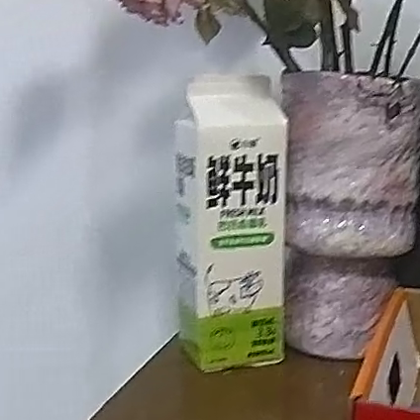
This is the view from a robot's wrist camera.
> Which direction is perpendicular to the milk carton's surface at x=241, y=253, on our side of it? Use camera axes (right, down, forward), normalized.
[0.28, 0.17, -0.95]
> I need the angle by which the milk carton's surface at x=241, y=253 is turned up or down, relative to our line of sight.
14 degrees down
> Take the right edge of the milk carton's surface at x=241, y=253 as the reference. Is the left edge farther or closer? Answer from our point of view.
closer
